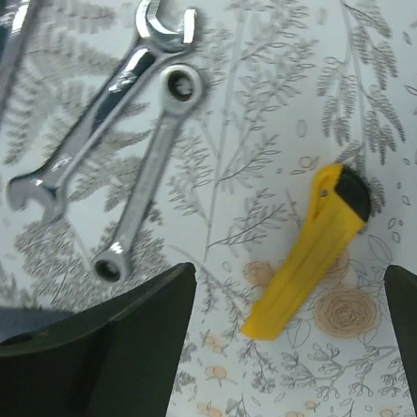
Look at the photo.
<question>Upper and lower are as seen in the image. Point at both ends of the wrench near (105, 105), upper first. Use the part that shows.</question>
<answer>(186, 0) and (24, 214)</answer>
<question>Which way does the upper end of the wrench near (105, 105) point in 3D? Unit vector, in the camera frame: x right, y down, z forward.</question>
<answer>x=0.63, y=-0.61, z=-0.49</answer>
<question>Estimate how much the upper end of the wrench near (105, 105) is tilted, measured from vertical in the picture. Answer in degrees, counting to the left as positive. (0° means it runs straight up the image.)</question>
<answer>-37</answer>
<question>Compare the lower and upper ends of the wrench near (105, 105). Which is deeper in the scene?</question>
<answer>the lower end</answer>
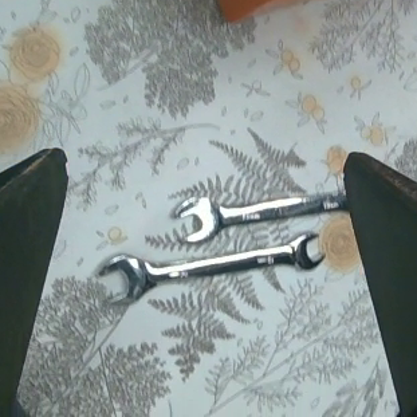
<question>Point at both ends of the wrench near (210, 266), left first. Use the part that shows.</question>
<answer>(99, 282) and (321, 249)</answer>
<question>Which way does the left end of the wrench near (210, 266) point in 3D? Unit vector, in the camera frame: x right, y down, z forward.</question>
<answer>x=-0.93, y=0.10, z=-0.35</answer>
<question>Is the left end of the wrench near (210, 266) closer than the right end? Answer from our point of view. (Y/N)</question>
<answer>Y</answer>
